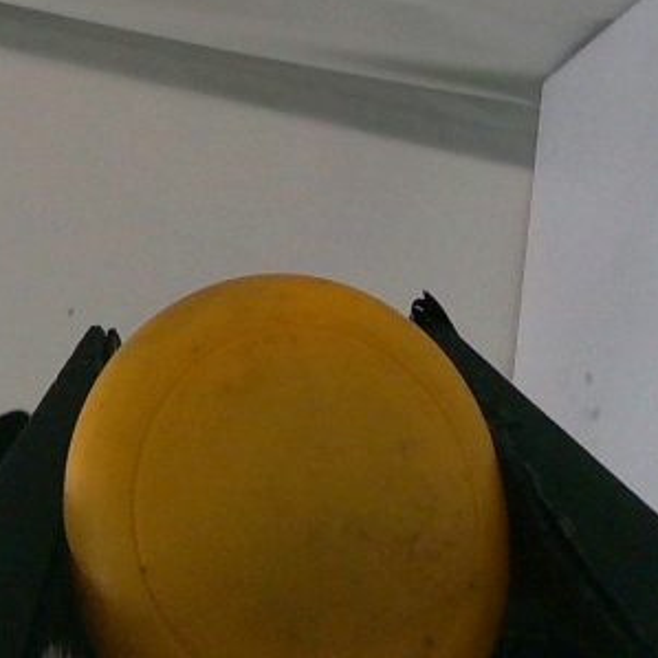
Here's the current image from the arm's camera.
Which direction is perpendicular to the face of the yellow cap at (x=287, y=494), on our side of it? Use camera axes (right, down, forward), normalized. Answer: x=0.23, y=-0.21, z=-0.95
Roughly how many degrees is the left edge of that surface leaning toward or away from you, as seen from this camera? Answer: 11° toward me
